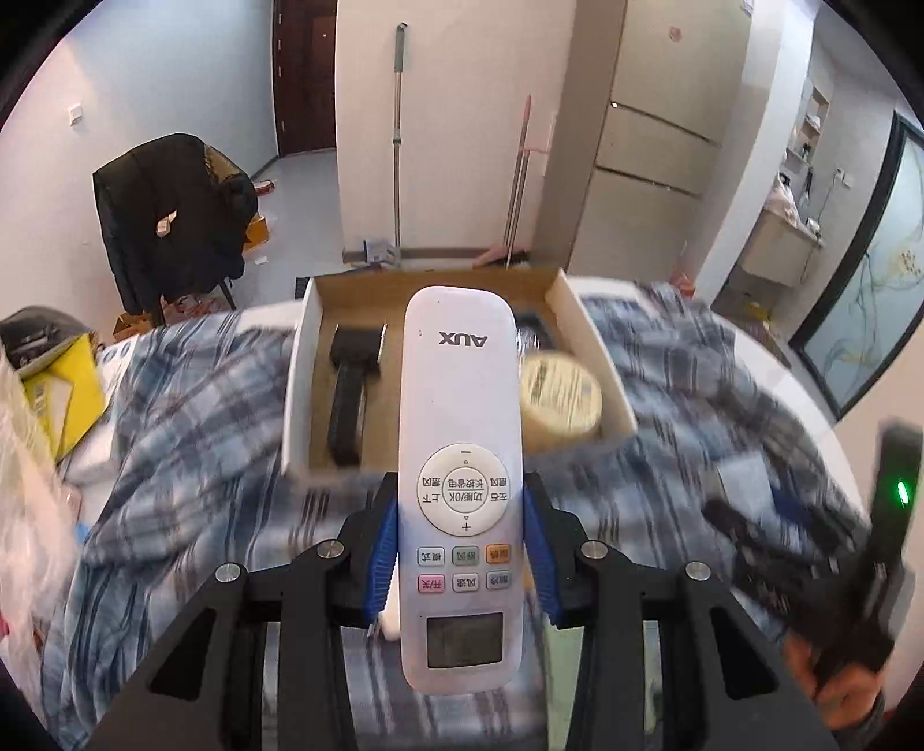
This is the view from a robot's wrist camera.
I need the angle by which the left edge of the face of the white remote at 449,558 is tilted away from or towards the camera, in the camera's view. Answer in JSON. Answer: {"direction": "towards", "degrees": 7}
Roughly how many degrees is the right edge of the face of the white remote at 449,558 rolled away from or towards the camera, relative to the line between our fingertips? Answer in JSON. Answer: {"direction": "away", "degrees": 8}
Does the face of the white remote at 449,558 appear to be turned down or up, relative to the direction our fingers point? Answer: up
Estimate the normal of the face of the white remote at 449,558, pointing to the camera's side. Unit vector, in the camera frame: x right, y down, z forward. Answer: [0.15, -0.33, -0.93]
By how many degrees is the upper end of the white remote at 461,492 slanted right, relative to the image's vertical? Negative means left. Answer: 0
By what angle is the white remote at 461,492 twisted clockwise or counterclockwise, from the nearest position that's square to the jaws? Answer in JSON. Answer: {"direction": "counterclockwise", "degrees": 1}
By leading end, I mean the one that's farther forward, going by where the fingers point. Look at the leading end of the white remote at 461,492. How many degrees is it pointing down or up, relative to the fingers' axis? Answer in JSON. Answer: {"direction": "up", "degrees": 58}
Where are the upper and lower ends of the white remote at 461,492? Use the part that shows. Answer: 459,286 and 462,694
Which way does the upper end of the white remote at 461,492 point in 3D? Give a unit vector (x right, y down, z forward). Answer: [-0.01, -0.94, 0.33]
